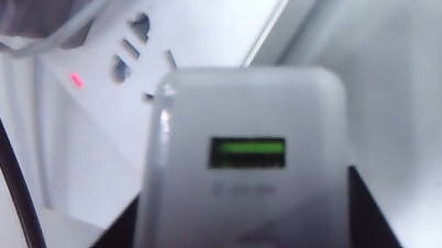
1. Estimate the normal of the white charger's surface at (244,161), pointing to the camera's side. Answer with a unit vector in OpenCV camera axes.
x=-0.22, y=-0.05, z=-0.97
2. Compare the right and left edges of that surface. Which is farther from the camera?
The left edge
